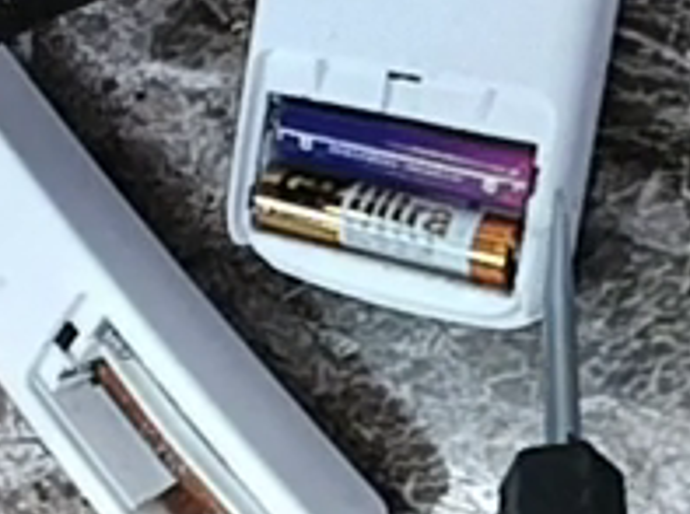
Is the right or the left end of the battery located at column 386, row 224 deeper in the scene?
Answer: Left
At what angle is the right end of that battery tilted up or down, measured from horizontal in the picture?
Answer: Down by 13 deg
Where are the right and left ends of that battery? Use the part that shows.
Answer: column 519, row 255 and column 254, row 192
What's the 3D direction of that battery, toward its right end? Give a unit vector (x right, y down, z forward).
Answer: (0.87, 0.22, -0.45)
